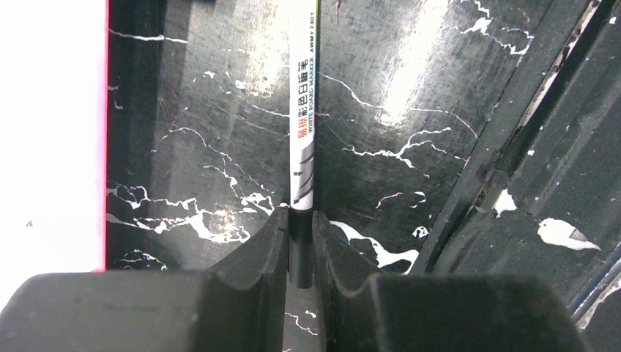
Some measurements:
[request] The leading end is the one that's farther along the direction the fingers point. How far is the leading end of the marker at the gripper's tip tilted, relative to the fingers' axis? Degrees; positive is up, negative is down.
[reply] 60
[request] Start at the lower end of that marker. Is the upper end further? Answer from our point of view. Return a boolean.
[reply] false
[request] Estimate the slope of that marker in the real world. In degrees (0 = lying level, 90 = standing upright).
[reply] 0°
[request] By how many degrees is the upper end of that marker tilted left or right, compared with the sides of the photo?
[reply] right by 1°
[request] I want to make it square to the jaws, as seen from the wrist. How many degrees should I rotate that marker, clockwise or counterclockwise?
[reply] turn it counterclockwise by 1°
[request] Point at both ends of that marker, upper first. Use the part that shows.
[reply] (303, 0) and (300, 287)
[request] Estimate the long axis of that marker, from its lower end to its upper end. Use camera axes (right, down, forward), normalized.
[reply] [0.02, -0.94, -0.33]
